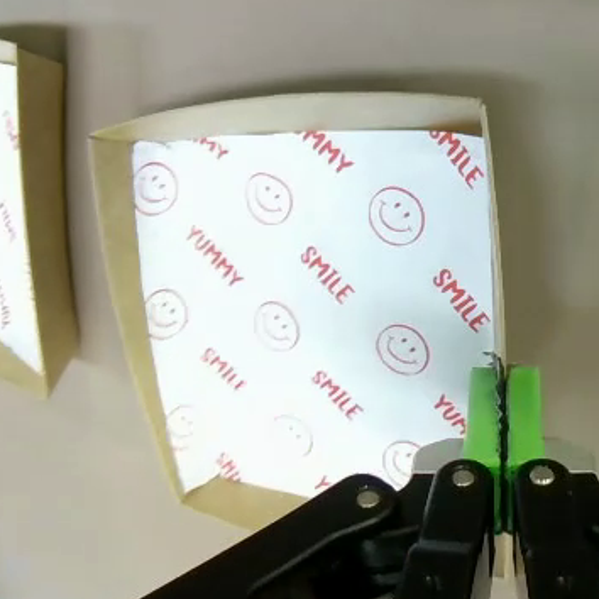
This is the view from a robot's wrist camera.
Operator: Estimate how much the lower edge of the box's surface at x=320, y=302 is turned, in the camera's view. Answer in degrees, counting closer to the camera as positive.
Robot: -21
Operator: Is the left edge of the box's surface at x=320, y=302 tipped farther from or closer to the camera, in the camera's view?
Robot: Farther from the camera
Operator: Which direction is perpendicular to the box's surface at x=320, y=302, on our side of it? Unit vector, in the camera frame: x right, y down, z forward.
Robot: x=-0.47, y=0.32, z=-0.82
